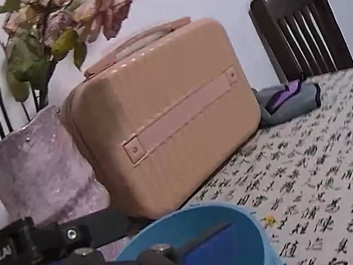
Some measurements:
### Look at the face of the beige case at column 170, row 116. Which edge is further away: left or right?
Right.

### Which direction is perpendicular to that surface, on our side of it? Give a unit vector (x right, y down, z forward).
x=0.54, y=-0.09, z=-0.84

